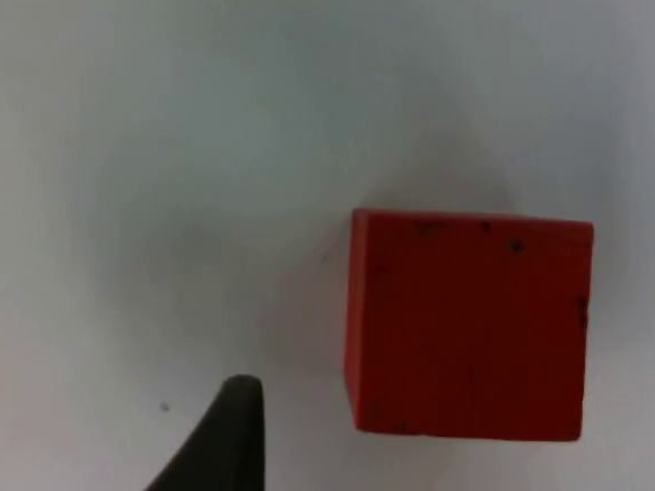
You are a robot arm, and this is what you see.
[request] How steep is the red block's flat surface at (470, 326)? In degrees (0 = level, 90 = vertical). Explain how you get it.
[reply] Normal (right, down, forward): x=0.03, y=0.00, z=-1.00
Up: x=0.03, y=-0.01, z=-1.00
Result: 1°
